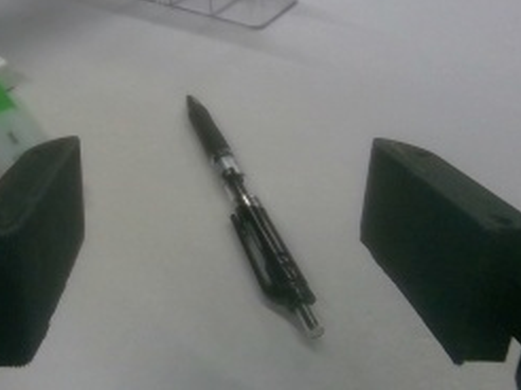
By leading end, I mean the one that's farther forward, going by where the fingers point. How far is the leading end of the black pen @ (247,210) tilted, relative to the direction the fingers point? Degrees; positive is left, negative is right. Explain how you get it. Ends: upper (189,95); lower (311,339)
Axis, lower to upper (right, down, forward): x=-0.38, y=-0.70, z=0.61
Fingers: x=-0.16, y=-0.42, z=0.89
Result: 16
